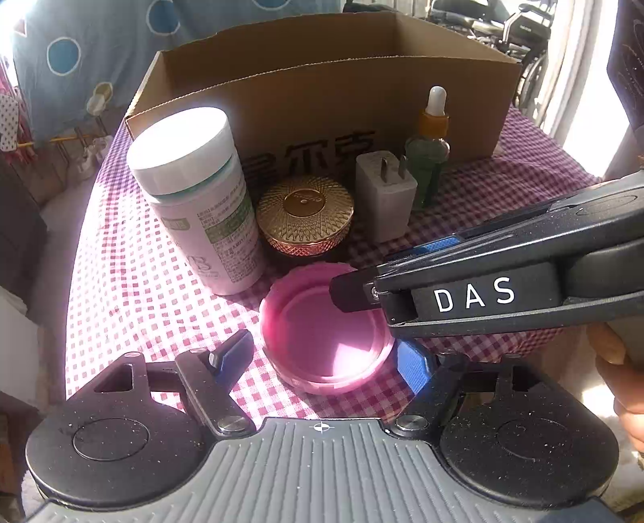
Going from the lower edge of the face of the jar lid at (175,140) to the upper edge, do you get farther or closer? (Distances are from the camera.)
Farther.
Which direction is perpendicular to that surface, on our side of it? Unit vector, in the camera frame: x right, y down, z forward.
(0.00, -0.57, -0.82)
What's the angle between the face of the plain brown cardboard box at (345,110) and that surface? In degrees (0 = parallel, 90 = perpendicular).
90°.
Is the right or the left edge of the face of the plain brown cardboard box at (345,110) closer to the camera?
Left.
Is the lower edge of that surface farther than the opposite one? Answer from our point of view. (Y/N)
Y
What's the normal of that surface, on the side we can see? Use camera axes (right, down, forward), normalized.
(0.36, 0.77, -0.53)
